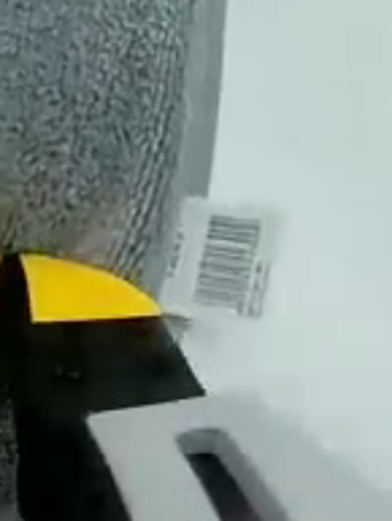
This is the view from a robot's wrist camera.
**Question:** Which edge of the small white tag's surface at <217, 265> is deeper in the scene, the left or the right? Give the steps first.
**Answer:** Normal (right, down, forward): (0.40, 0.01, -0.92)
Result: The right edge

